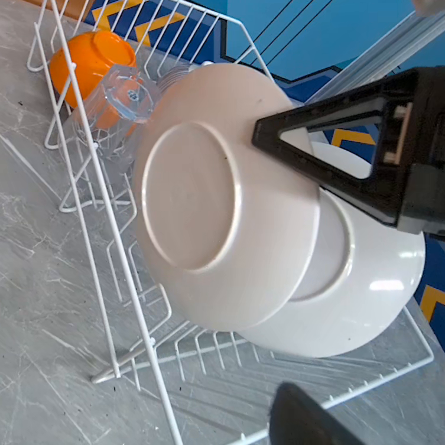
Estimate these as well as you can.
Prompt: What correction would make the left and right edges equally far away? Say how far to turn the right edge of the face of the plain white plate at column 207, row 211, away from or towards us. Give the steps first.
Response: Normal (right, down, forward): x=-0.58, y=0.11, z=-0.81
Result: turn it 37 deg away from us

